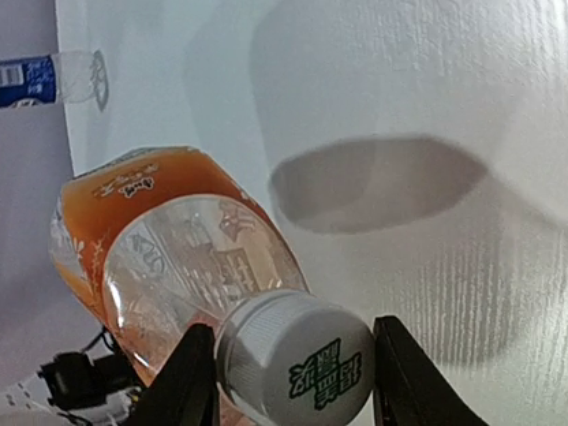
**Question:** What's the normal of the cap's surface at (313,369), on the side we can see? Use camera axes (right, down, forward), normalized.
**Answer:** (0.51, 0.10, -0.86)

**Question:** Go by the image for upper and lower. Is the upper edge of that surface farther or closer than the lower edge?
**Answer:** closer

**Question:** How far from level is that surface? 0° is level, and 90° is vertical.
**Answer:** 83°

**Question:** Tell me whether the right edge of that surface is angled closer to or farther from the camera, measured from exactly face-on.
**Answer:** farther

